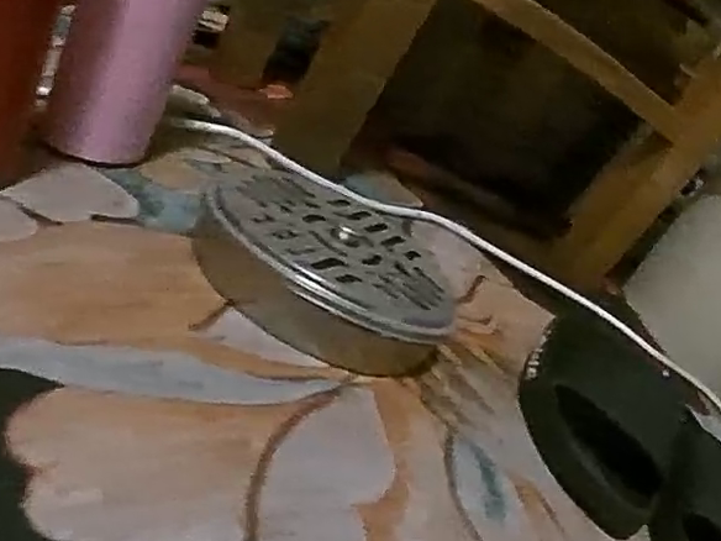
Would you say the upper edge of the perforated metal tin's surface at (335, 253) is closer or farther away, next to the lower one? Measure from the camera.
Farther away.
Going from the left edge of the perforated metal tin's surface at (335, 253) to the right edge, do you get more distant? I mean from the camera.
Yes.
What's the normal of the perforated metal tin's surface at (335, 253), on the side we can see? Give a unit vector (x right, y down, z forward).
(0.50, -0.78, -0.39)
